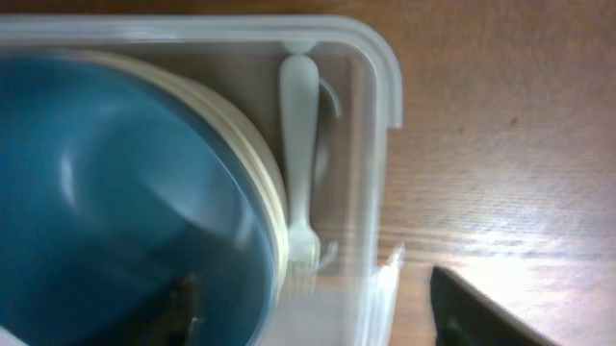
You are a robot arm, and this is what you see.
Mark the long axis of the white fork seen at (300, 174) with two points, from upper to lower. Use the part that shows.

(296, 55) and (303, 293)

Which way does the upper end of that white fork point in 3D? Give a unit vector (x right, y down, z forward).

[-0.02, -0.94, -0.33]

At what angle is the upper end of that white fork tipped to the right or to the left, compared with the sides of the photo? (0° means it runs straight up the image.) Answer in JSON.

{"direction": "left", "degrees": 2}

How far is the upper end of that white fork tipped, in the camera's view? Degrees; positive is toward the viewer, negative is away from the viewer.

23

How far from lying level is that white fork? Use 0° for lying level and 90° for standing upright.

2°.

